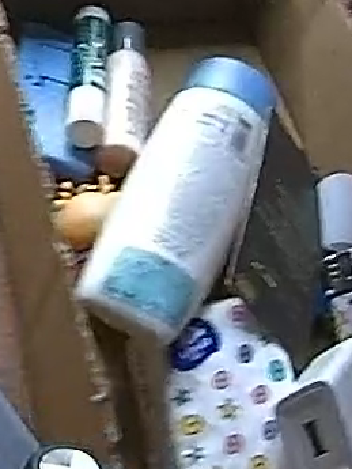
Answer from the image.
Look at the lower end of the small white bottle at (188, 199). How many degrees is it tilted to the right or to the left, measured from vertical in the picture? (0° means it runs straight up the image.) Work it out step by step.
Ends: lower (121, 331); upper (244, 62)
Result: 25° left.

